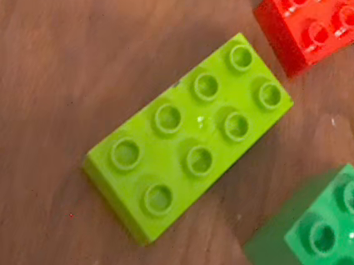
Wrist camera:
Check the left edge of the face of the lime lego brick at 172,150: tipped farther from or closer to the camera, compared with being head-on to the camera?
closer
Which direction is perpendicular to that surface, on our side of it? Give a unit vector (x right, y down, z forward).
x=0.23, y=-0.20, z=-0.95
